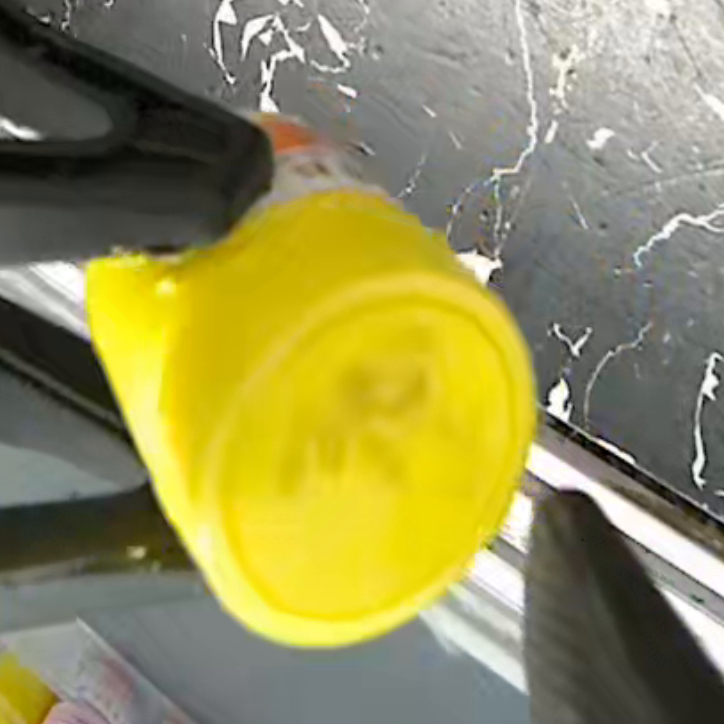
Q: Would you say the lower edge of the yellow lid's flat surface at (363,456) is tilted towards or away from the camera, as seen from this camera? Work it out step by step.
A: Normal (right, down, forward): x=0.43, y=0.43, z=-0.80
Result: Away.
